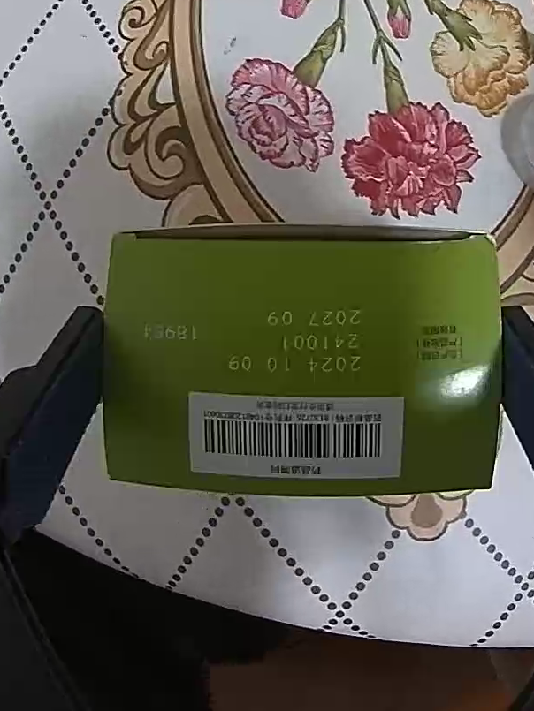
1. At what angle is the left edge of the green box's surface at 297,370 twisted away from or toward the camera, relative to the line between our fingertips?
Away from the camera by 3°
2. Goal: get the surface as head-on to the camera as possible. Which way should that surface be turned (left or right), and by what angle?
Turn it right by 2°
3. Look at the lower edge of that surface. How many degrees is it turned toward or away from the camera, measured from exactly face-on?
Away from the camera by 4°
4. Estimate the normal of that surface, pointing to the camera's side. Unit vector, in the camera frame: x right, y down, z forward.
x=-0.10, y=0.04, z=-0.99
